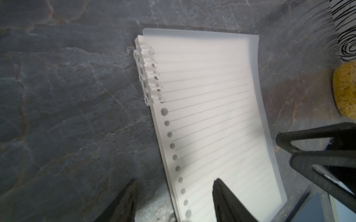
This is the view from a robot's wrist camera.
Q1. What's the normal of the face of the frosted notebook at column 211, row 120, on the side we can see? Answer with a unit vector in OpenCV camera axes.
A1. [0.44, -0.10, -0.89]

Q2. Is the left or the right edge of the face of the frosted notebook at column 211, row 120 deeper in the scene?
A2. The right edge.

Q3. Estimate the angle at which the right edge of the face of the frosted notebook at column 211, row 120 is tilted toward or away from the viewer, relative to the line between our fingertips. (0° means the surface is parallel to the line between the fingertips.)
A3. Away from the viewer by 26 deg.

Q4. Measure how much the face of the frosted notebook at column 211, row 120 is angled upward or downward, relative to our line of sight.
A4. Upward by 3 deg.

